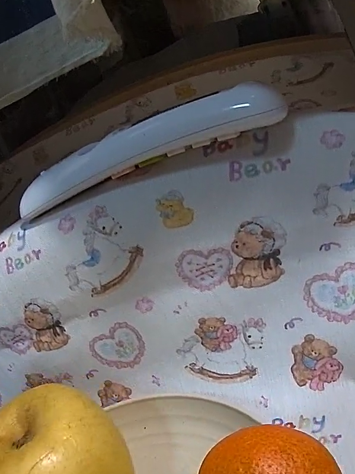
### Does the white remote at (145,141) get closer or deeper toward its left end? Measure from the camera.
deeper

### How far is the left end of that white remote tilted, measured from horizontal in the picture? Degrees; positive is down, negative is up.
22

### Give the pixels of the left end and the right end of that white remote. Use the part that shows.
(15,209) and (285,100)

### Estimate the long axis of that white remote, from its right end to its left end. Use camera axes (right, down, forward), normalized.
(-0.89, 0.25, 0.38)

